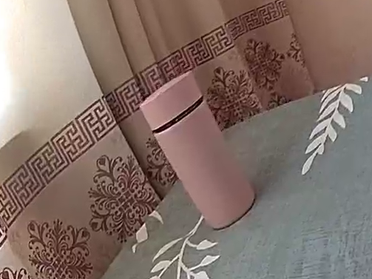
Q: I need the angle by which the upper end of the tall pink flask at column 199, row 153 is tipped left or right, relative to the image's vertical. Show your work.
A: Ends: upper column 165, row 84; lower column 236, row 219
Result: left by 28°
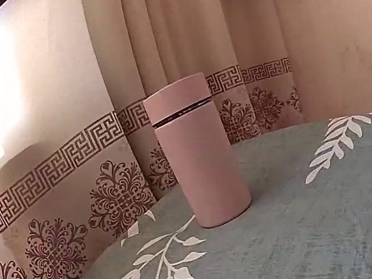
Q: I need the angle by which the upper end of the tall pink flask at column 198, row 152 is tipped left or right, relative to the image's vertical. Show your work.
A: Ends: upper column 169, row 84; lower column 230, row 221
Result: left by 24°
